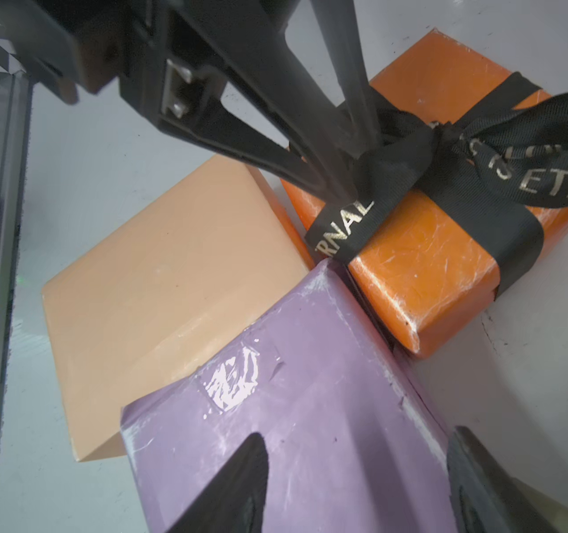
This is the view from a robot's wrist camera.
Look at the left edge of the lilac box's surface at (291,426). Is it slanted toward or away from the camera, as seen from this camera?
away from the camera
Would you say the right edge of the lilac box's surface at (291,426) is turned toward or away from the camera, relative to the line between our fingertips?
toward the camera
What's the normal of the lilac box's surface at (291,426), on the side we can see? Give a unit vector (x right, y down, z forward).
x=-0.34, y=-0.35, z=-0.87
